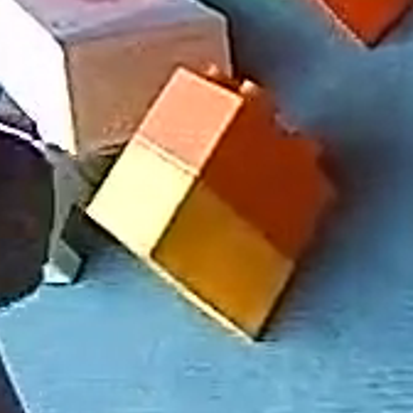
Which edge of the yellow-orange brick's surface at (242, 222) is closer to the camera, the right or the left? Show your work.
Normal (right, down, forward): [0.43, 0.23, -0.87]
Result: left
